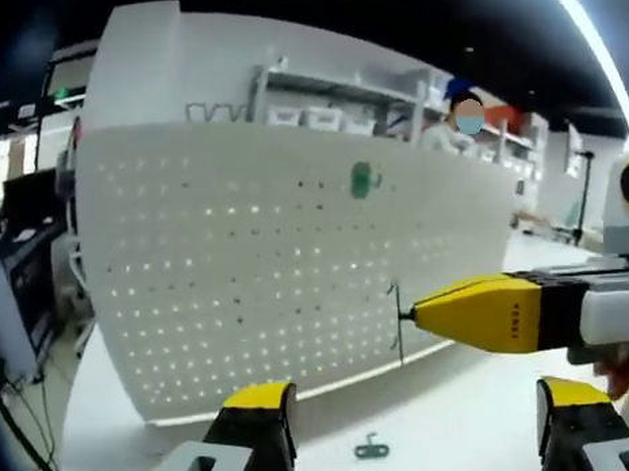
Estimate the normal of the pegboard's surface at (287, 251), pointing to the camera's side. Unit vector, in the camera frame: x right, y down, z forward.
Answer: (0.36, 0.24, -0.90)
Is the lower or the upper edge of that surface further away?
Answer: Lower
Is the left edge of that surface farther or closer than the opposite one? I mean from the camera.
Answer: Closer
